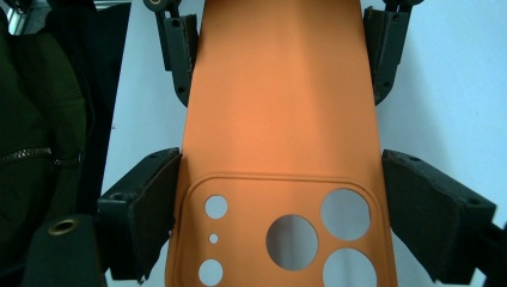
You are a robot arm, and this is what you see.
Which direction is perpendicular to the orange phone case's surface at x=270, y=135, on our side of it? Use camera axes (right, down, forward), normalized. [0.01, -0.33, -0.94]
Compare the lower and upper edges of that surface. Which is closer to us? the lower edge
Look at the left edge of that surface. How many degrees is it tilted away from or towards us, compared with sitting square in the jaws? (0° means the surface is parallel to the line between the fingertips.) 0 deg
